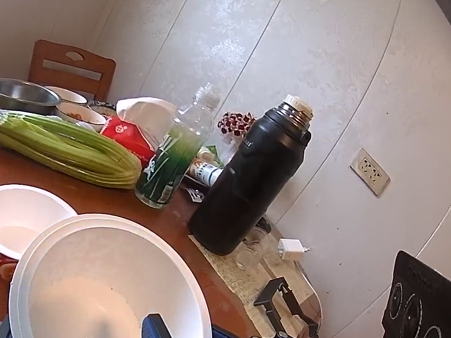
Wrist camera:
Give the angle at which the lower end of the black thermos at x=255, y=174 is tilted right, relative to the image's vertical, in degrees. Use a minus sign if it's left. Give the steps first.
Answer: Ends: lower x=203, y=246; upper x=301, y=100
Result: -34
